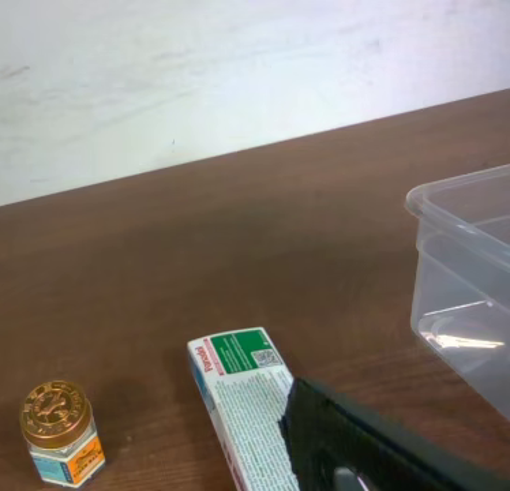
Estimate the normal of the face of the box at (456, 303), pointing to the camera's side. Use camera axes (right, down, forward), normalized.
x=-0.93, y=0.26, z=-0.26
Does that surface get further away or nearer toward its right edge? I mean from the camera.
Nearer.
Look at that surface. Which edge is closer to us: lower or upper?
The upper edge.
